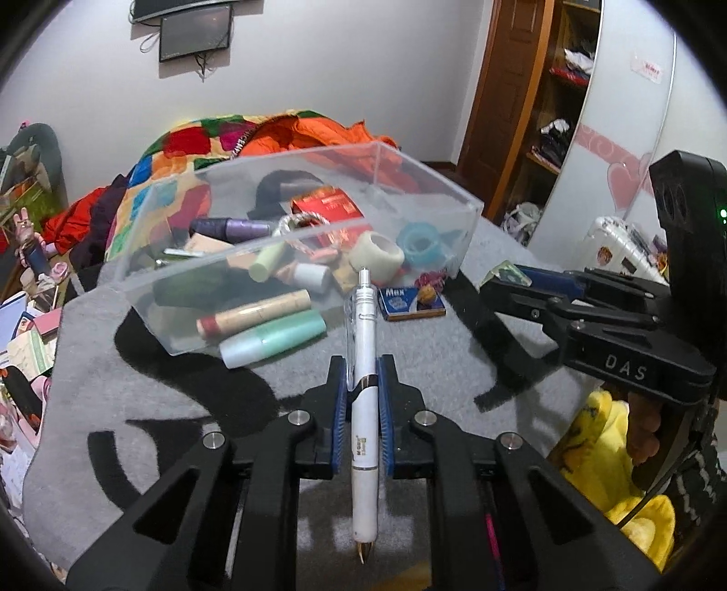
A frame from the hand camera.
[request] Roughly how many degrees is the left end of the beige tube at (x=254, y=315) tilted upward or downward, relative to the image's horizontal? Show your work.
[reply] Ends: left (x=199, y=334); right (x=309, y=296)
Result: 19° downward
